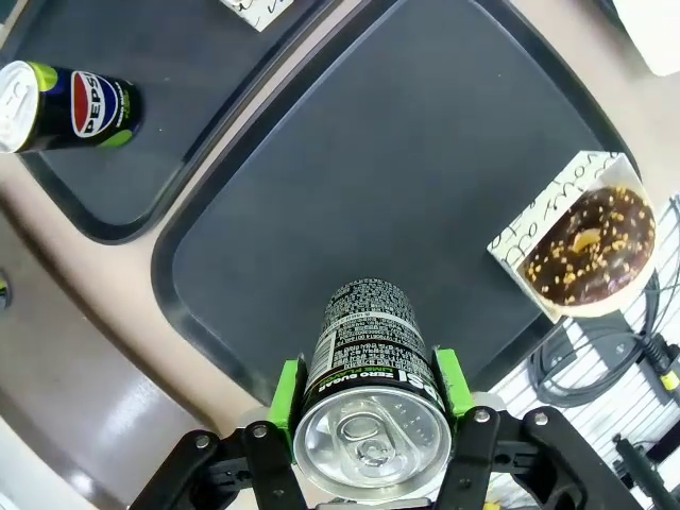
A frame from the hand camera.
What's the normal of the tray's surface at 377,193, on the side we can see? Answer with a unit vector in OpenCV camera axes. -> x=-0.06, y=0.27, z=-0.96
